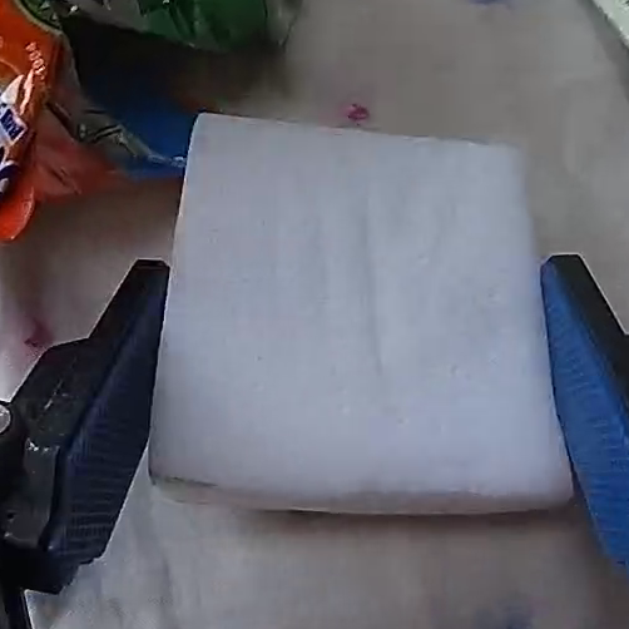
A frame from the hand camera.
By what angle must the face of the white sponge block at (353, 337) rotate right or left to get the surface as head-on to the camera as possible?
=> Turn it 7 degrees left.
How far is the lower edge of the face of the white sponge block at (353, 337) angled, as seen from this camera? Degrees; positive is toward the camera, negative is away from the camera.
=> 17
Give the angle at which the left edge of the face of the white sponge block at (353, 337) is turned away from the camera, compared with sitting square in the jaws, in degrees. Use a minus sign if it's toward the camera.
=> -6
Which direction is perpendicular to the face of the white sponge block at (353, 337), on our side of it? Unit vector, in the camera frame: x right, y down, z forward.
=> [0.08, -0.31, -0.95]
